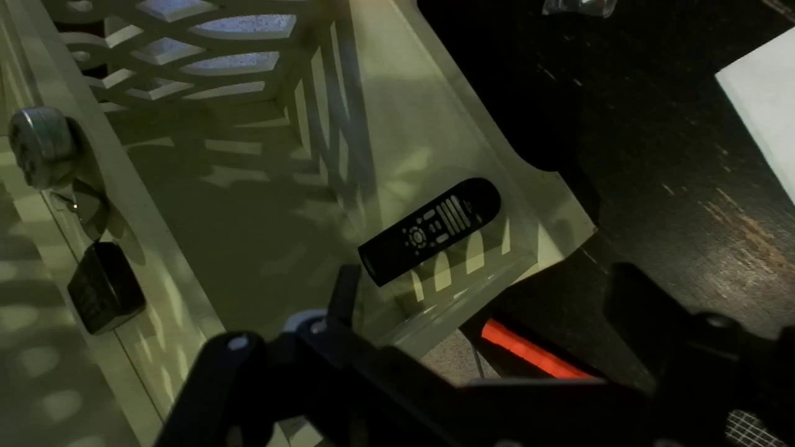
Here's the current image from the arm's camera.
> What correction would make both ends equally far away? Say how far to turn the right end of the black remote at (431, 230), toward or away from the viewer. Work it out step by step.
Ends: right (496, 187); left (367, 272)
Axis, left to right (right, down, forward): x=0.53, y=-0.40, z=-0.75
Result: turn it 47° away from the viewer
